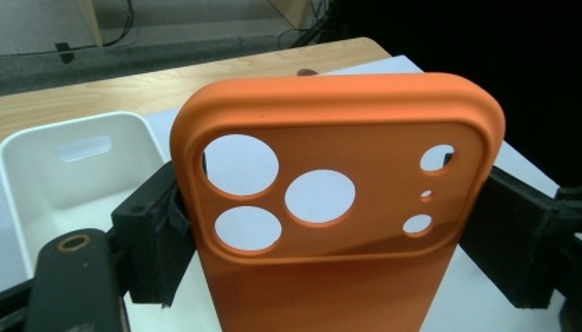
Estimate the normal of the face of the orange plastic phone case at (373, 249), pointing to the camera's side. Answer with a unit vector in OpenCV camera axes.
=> x=0.04, y=0.50, z=-0.87
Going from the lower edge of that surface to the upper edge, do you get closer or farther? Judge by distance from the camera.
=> closer
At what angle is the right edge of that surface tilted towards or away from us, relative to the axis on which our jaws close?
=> away by 2 deg
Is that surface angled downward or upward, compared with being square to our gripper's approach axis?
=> down
